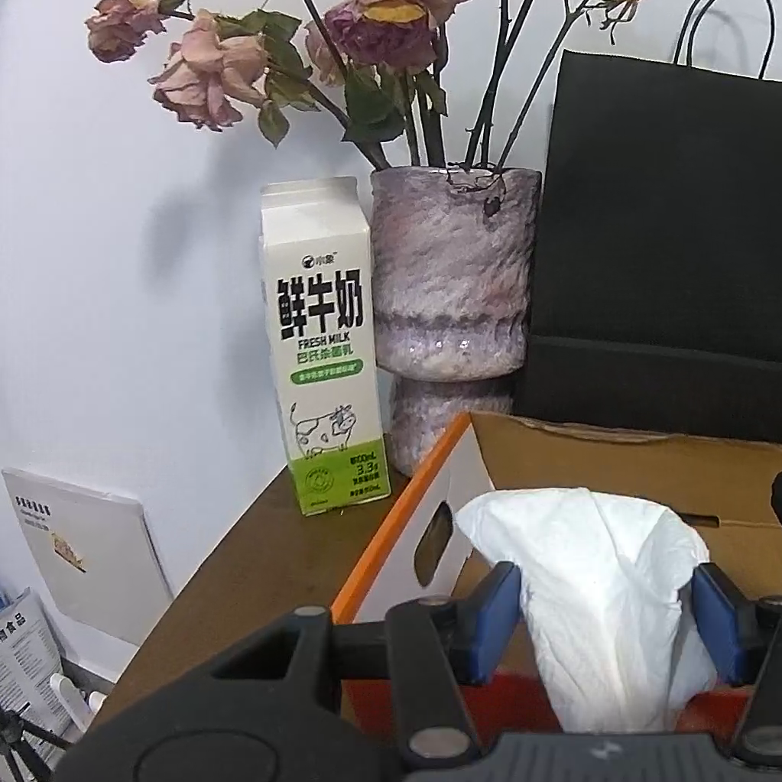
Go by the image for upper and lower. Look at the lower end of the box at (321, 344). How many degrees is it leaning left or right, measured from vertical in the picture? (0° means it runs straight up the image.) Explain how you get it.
Ends: lower (339, 509); upper (320, 179)
Result: Right by 3 degrees
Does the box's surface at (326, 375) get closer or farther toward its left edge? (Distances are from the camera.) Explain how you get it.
Normal (right, down, forward): [0.27, 0.32, -0.91]
Result: Closer
